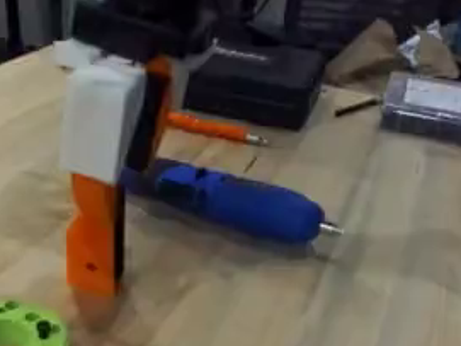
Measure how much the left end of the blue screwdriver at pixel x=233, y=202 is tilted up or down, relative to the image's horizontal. 18 degrees up
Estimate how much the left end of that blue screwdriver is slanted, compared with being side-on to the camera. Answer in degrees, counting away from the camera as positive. 21
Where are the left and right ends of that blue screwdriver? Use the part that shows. x=126, y=168 and x=339, y=236
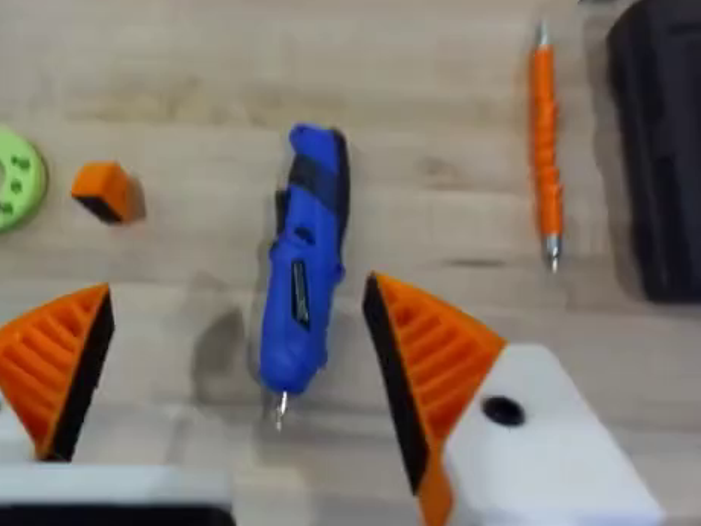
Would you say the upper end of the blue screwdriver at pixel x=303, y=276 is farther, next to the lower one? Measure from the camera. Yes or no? Yes
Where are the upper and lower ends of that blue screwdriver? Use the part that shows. x=326, y=126 and x=281, y=427
